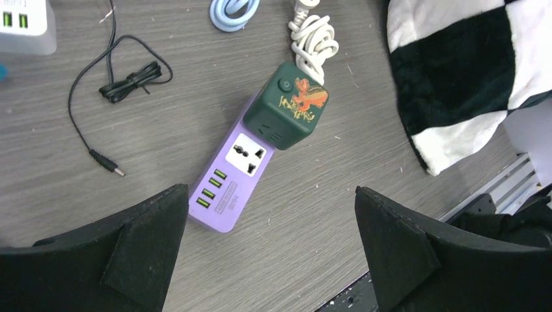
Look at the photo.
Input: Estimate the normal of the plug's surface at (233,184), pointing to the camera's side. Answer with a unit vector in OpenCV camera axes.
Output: [0.44, -0.20, -0.88]
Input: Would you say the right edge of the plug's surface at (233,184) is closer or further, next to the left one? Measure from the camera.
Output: further
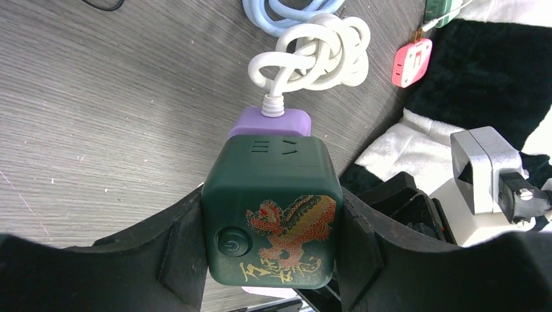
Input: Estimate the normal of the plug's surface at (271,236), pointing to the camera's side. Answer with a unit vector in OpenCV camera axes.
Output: [0.00, 0.30, -0.95]
